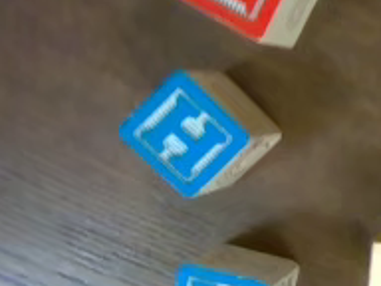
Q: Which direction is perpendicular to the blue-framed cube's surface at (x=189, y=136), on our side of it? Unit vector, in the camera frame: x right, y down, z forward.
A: (-0.43, 0.08, -0.90)
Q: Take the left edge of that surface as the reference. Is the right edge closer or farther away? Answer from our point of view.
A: closer
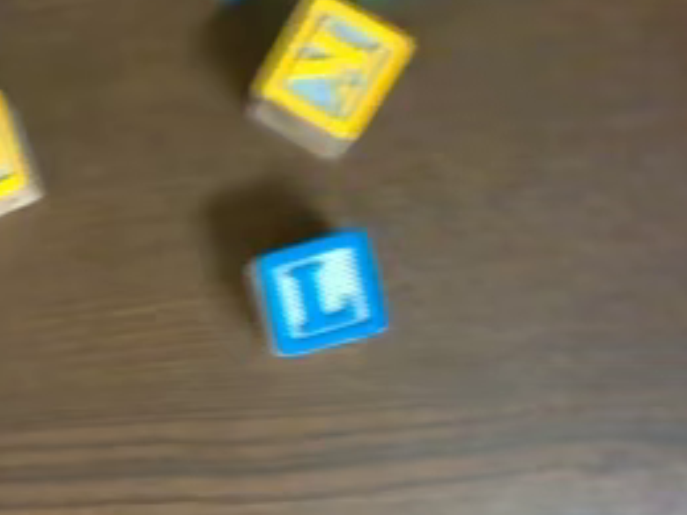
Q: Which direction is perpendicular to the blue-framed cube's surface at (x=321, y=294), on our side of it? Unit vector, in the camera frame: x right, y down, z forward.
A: (0.17, -0.02, -0.99)
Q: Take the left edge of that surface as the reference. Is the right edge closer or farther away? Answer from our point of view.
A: farther away
